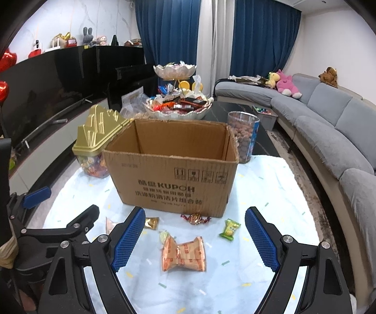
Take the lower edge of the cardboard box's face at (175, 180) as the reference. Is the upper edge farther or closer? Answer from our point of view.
Closer.
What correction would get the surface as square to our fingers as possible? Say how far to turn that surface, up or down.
Turn it 24 degrees up.
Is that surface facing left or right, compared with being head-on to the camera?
Left.
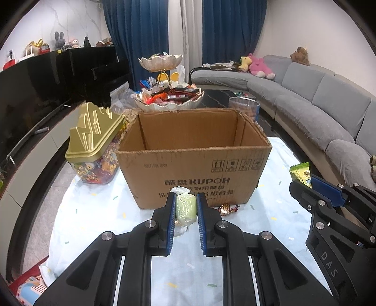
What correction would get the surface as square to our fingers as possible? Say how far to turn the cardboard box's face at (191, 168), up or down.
Turn it 26 degrees up.
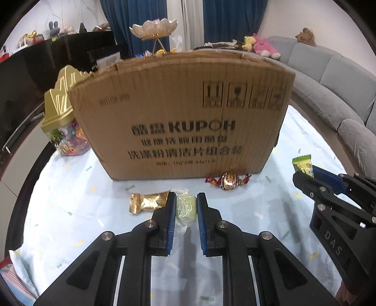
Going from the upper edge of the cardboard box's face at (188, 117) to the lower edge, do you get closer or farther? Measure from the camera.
Farther.
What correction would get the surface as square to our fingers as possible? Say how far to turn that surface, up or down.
Turn it 32 degrees up.
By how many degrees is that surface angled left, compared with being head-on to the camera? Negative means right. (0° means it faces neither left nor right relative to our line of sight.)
-2
